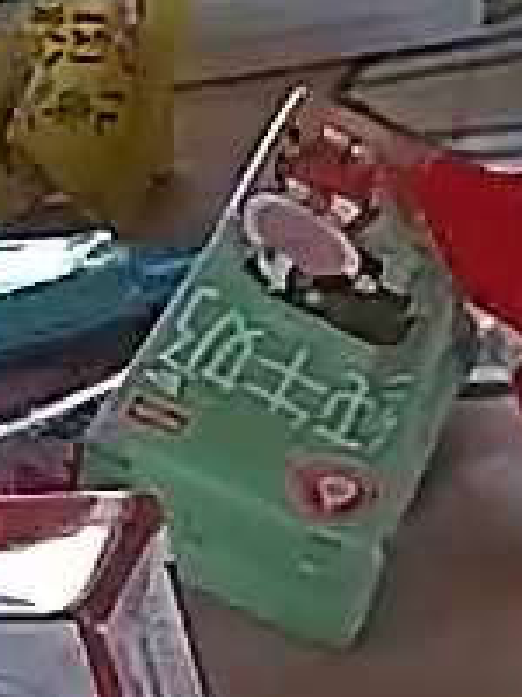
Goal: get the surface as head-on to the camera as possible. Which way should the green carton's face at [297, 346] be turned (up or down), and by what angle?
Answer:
turn it down by 36°
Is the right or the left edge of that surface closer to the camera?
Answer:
left
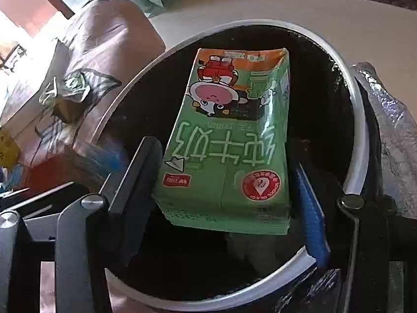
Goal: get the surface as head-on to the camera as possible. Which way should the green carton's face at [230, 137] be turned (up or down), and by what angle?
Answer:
turn it down by 34°
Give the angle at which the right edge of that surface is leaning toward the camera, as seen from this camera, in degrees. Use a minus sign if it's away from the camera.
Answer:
5
